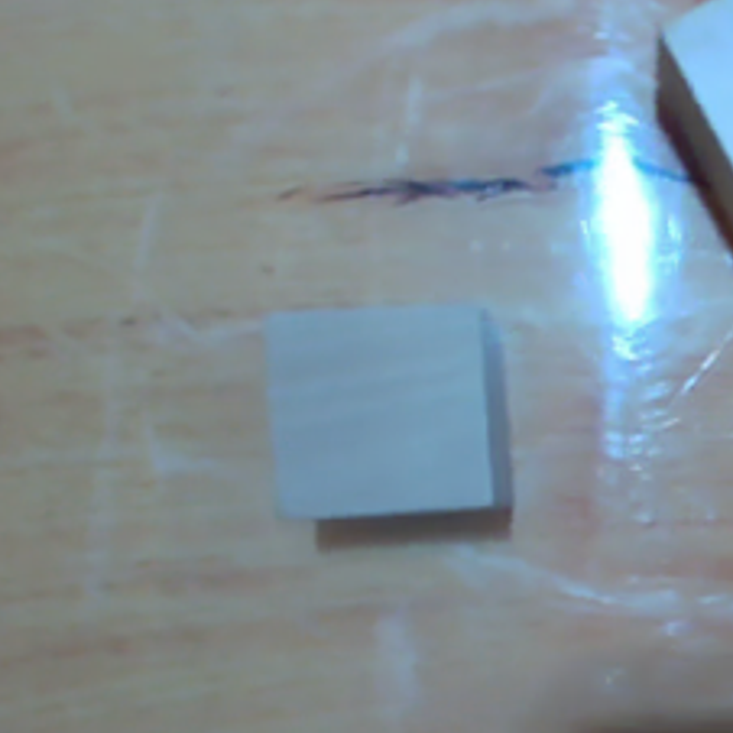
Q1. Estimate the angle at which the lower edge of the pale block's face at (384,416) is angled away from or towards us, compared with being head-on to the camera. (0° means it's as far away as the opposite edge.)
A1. 2° towards

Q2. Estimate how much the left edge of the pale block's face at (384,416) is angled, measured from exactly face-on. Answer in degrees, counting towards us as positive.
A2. -11

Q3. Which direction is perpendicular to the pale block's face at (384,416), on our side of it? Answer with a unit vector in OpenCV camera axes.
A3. (-0.21, -0.07, -0.98)

